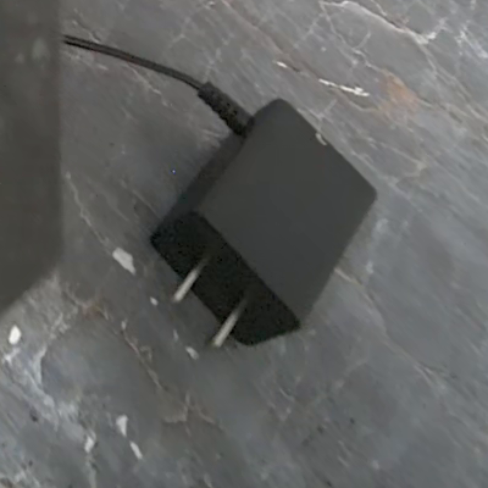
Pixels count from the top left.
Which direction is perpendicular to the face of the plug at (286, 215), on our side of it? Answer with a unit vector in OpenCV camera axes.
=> (0.56, -0.31, -0.77)
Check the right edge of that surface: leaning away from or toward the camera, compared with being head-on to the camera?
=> away
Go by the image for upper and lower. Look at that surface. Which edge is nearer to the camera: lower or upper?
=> lower
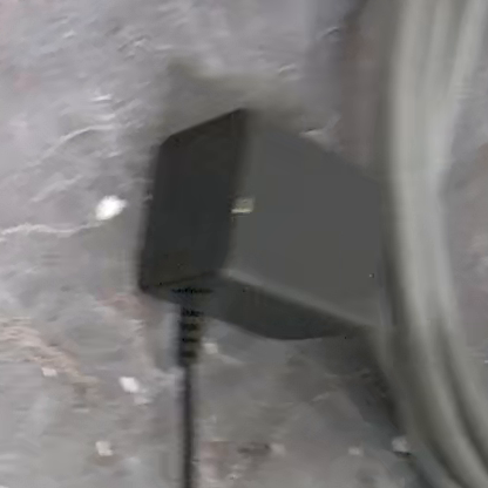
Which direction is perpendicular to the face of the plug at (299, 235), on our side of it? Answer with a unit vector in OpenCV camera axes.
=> (0.76, -0.13, -0.64)
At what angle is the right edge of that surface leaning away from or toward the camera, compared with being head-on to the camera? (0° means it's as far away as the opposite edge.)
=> away by 53 deg
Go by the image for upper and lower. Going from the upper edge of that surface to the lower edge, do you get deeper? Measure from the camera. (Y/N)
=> N
